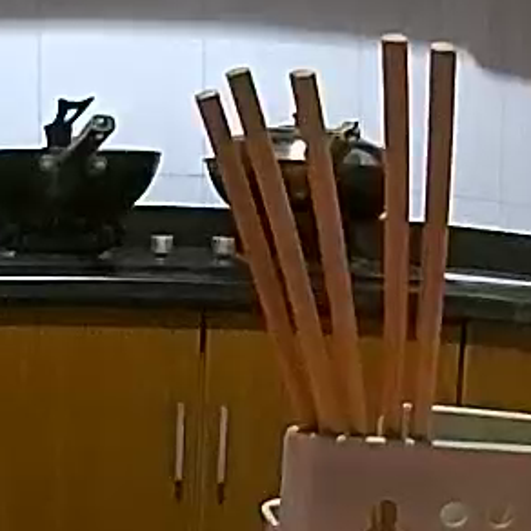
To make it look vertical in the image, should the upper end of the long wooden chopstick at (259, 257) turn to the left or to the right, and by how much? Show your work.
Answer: Ends: upper (206, 90); lower (306, 427)
Result: Turn it 17 degrees right.
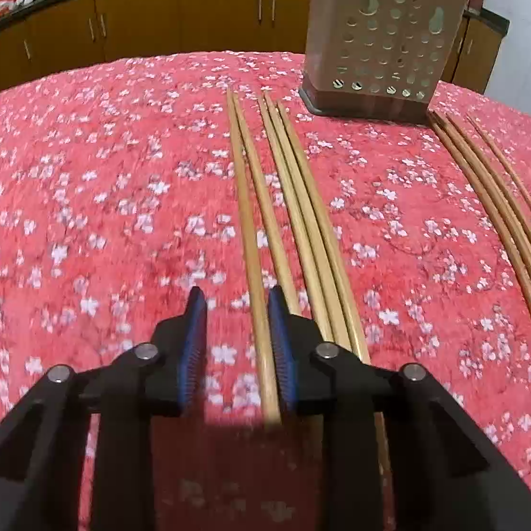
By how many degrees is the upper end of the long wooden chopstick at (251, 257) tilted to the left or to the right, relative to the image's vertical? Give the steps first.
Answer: Ends: upper (228, 89); lower (272, 425)
Result: 8 degrees left.
